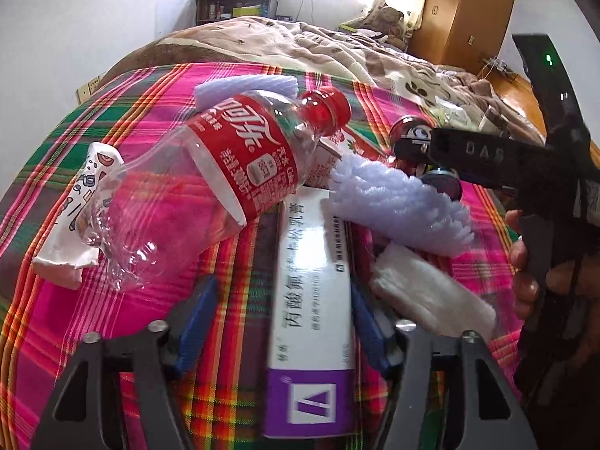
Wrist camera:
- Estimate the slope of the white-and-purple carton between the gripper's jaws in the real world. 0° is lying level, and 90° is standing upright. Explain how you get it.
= Ends: upper <308, 185>; lower <310, 439>
Axis, lower to upper (right, down, forward): [-0.01, -0.82, 0.57]
Up: [0.19, -0.57, -0.79]
Result: 1°
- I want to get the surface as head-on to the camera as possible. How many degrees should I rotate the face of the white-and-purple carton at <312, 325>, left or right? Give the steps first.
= Normal (right, down, forward): [0.16, -0.57, -0.81]
Result: turn it left by 12°
